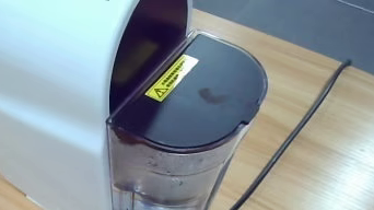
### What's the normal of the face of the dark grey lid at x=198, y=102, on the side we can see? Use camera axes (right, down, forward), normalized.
(0.11, -0.76, -0.64)

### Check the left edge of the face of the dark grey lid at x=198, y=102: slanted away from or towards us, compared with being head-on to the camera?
towards

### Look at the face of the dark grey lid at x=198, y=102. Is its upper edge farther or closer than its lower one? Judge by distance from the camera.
farther

